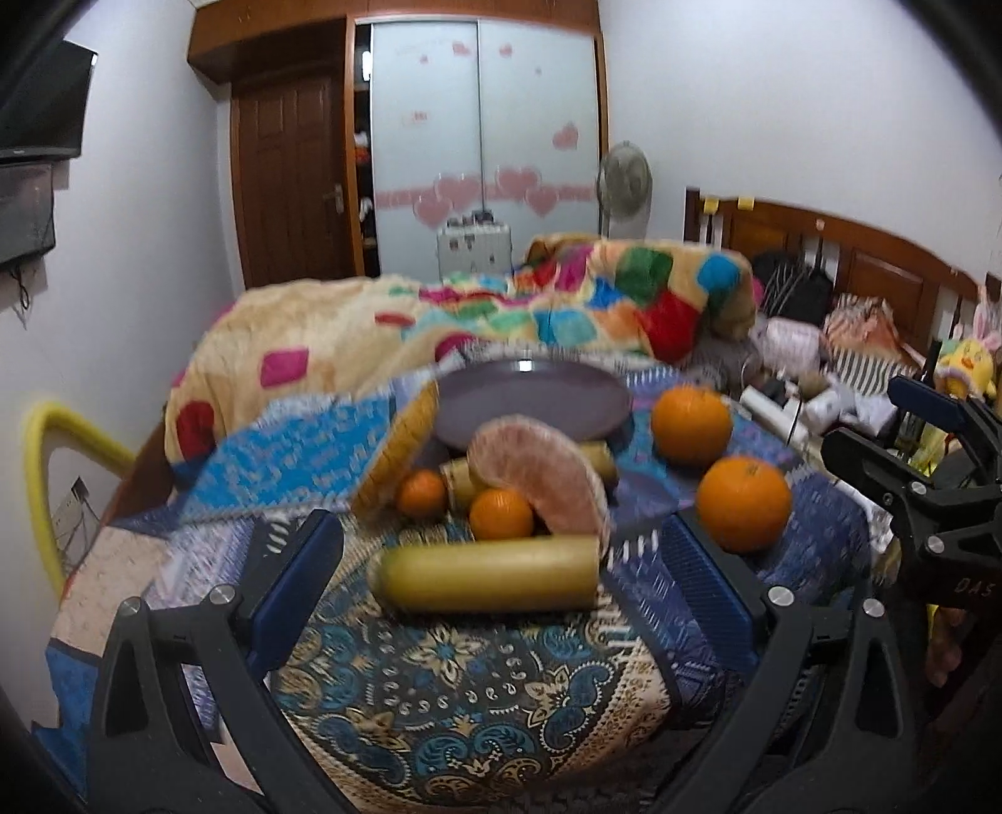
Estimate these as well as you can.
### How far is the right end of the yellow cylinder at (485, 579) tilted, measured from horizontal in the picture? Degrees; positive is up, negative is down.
1

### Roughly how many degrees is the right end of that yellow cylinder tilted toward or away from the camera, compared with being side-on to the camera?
6° toward the camera

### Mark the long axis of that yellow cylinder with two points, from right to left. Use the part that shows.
(601, 571) and (369, 577)

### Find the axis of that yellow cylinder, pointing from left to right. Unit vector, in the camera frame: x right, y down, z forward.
x=1.00, y=-0.06, z=-0.03

